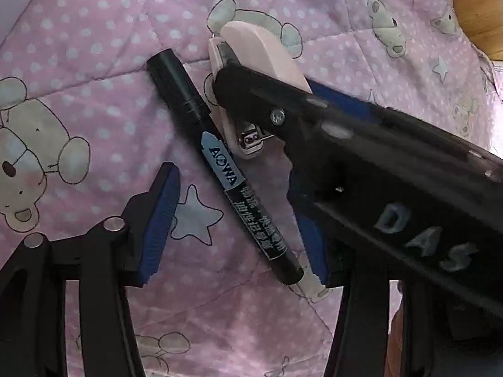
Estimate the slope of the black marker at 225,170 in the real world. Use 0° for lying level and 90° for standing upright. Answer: 1 degree
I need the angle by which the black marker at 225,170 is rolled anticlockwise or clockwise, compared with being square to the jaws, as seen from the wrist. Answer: 30 degrees anticlockwise
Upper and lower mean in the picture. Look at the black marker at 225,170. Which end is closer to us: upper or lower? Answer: upper
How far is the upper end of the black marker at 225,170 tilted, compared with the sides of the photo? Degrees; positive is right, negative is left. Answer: -31
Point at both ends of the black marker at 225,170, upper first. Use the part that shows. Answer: 158,52 and 297,282
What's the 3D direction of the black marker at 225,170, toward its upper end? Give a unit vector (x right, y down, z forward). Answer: x=-0.48, y=-0.80, z=-0.36
